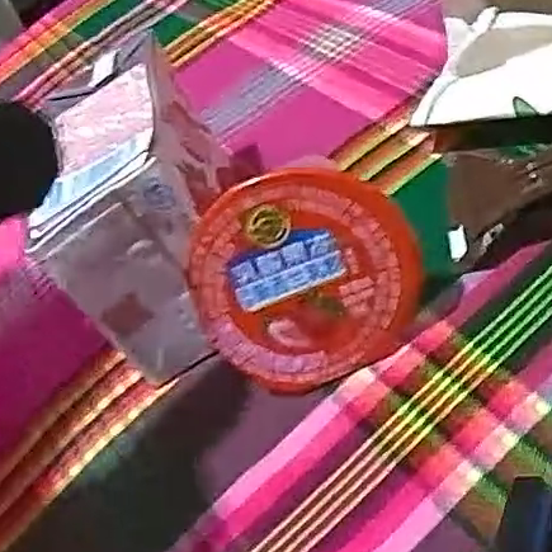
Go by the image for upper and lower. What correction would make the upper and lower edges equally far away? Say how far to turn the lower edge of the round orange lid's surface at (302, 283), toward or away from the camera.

Turn it toward the camera by 26 deg.

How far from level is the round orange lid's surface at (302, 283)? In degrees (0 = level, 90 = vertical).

72 deg.

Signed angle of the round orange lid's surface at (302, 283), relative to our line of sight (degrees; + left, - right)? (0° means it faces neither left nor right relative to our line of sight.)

3

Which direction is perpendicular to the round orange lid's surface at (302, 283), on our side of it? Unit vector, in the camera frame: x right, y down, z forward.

x=-0.07, y=0.43, z=-0.90

